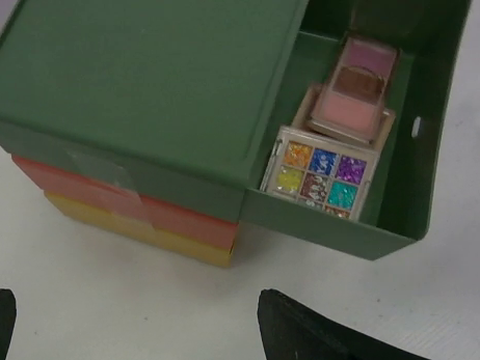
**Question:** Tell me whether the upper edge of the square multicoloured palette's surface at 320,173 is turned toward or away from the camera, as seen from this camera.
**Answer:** away

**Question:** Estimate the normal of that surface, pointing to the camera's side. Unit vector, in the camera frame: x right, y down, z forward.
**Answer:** [0.06, -0.24, -0.97]

